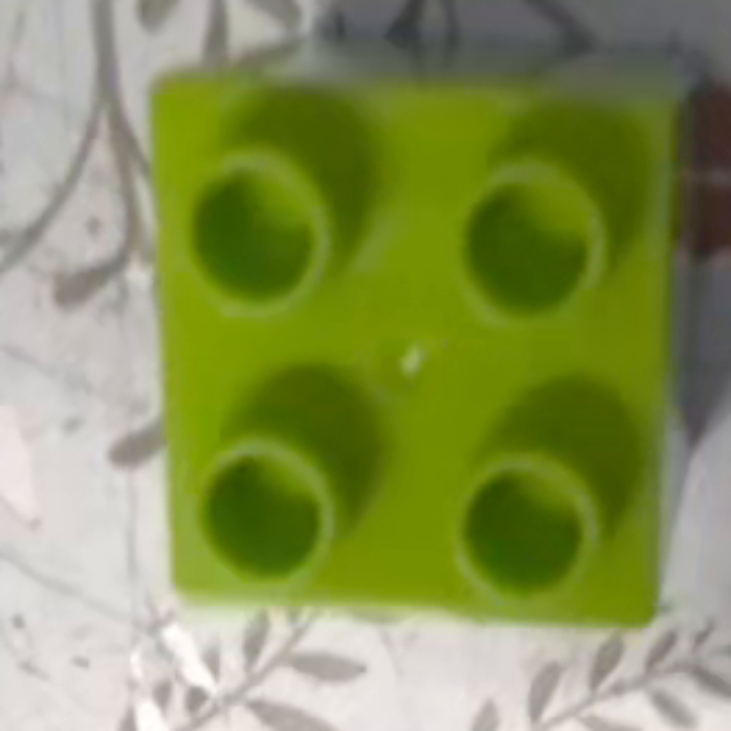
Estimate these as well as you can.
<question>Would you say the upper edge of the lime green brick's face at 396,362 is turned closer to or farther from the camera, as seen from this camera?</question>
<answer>Closer to the camera.</answer>
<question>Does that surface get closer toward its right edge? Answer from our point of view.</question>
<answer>Yes.</answer>
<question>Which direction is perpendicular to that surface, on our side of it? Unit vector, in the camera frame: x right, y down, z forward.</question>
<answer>x=-0.19, y=0.24, z=-0.95</answer>
